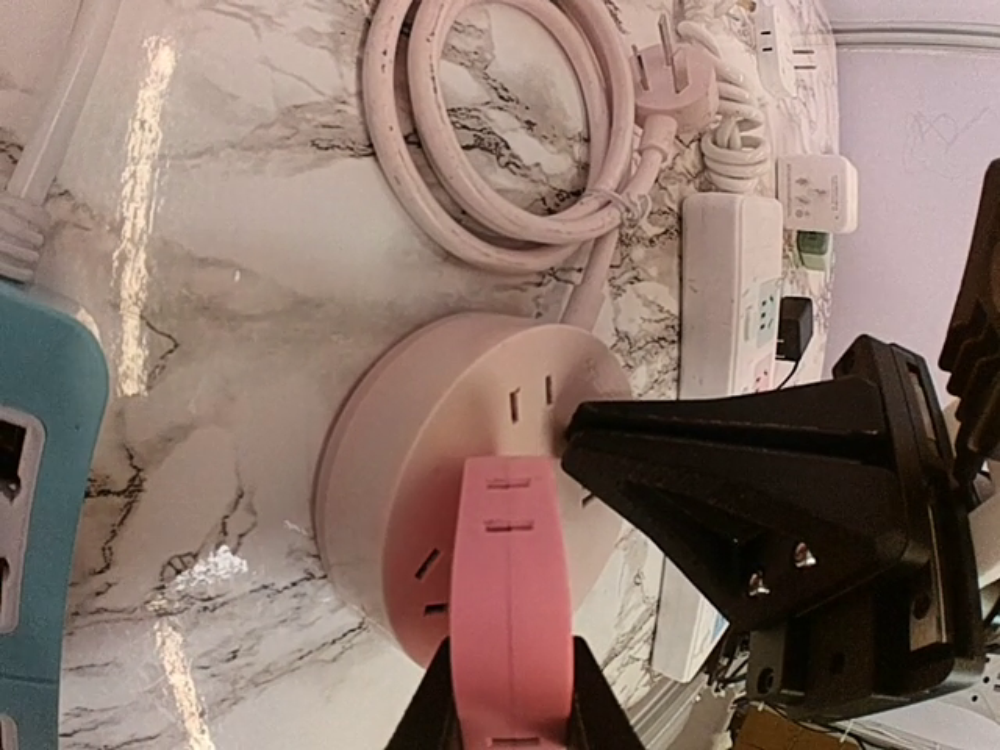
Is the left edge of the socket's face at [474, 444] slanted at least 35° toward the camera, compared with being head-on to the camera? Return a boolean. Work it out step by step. Normal (right, down, forward): x=0.71, y=0.09, z=-0.70
Result: true
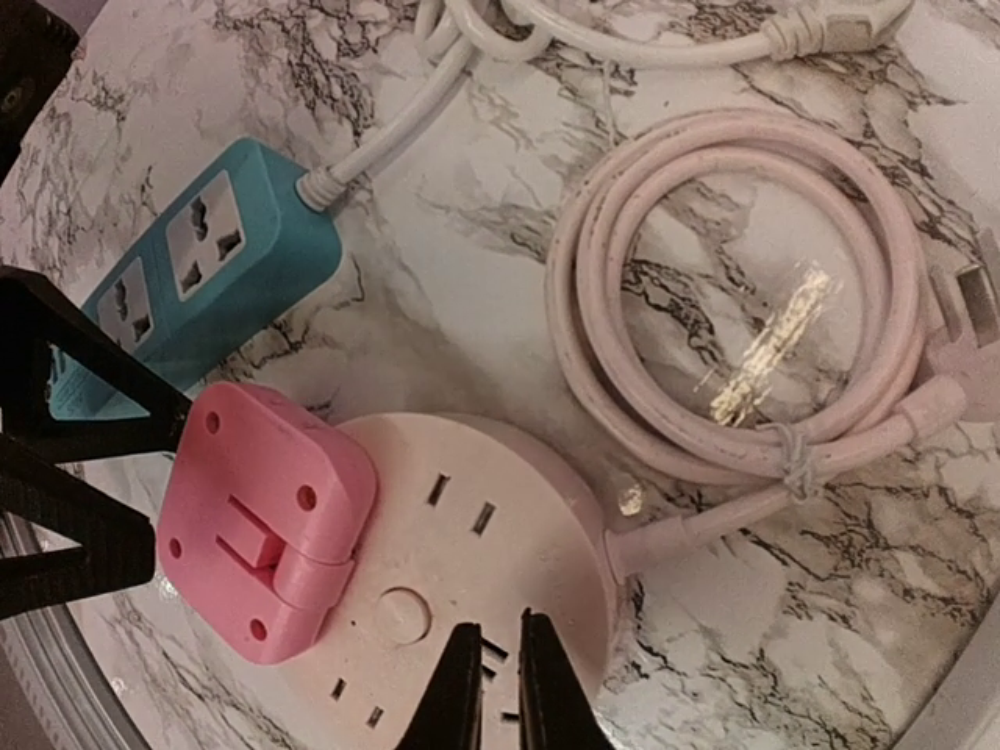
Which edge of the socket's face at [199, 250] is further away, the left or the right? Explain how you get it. Normal (right, down, forward): x=-0.30, y=-0.08, z=-0.95
Result: left
